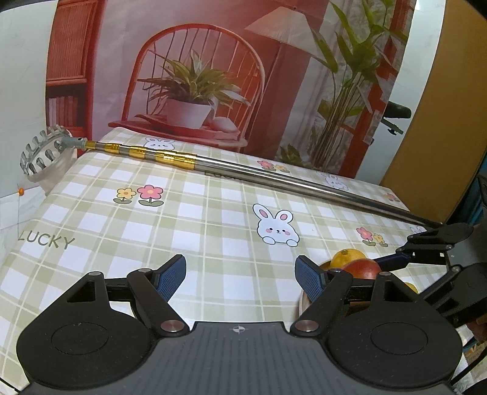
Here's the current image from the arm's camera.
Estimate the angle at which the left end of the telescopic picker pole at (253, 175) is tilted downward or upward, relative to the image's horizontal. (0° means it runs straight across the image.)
upward by 13 degrees

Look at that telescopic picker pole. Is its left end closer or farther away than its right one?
closer

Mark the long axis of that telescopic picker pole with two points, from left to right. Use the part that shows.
(60, 140) and (441, 227)

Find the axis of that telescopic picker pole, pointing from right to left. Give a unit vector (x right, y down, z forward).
[-0.97, -0.20, -0.16]

